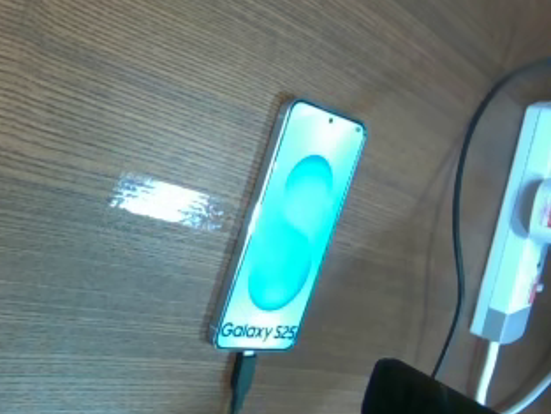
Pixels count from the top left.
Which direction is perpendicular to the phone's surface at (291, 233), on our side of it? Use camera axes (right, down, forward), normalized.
[0.70, 0.27, -0.66]
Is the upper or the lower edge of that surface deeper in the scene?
The lower edge
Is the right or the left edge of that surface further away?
The right edge
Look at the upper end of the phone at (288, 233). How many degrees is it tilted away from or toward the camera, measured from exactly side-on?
7° toward the camera
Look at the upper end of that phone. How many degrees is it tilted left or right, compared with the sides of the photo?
18° right
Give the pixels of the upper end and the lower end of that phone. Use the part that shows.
(329, 107) and (247, 359)
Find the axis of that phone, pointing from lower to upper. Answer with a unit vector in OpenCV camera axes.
[0.30, -0.95, -0.07]
